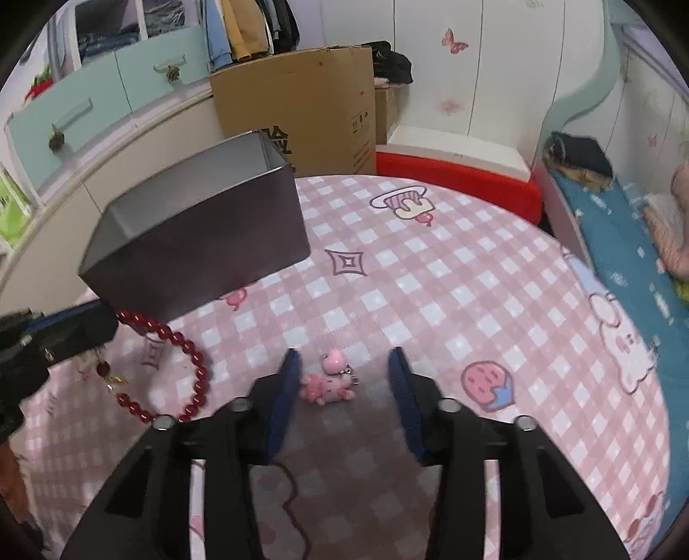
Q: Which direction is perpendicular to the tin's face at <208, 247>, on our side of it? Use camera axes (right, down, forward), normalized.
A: [0.45, 0.66, -0.60]
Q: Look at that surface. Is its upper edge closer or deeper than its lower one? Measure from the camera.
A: closer
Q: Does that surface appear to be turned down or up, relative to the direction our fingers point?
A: down
